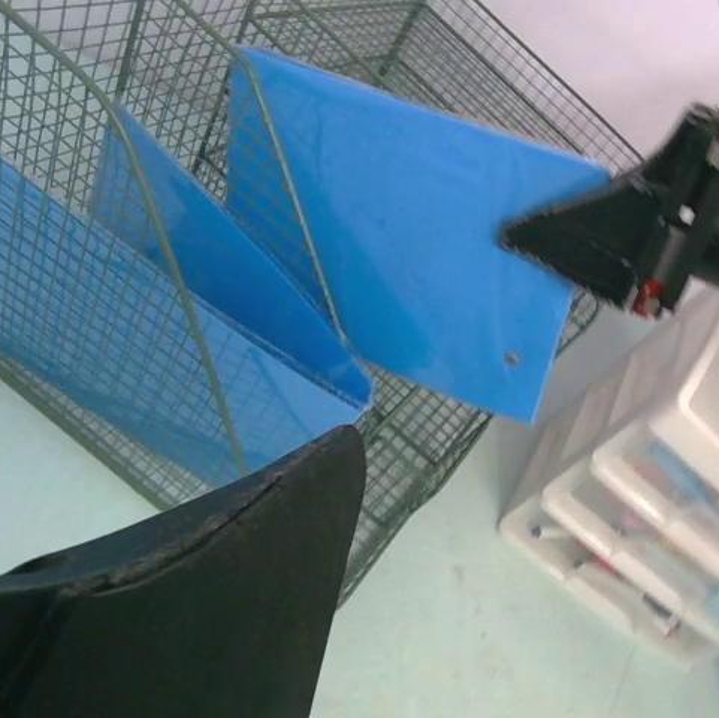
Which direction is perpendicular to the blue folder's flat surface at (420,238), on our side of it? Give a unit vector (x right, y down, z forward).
x=-0.51, y=0.40, z=-0.77
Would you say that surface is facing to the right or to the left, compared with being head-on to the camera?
left
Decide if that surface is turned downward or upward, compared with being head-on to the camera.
down
